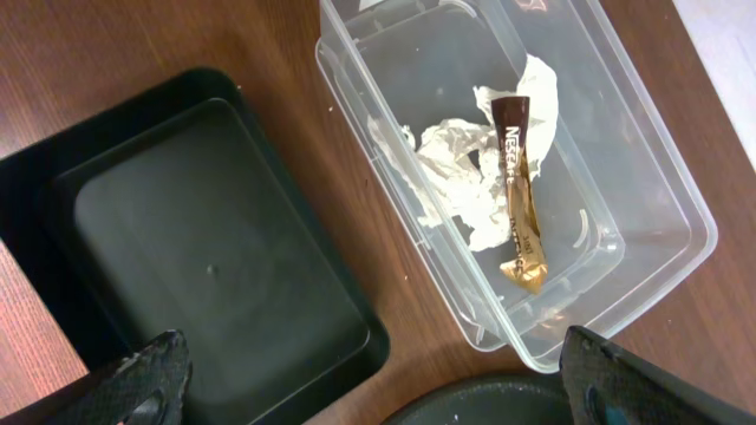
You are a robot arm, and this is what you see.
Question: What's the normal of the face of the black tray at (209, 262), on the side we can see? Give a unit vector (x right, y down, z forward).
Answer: x=0.18, y=-0.06, z=-0.98

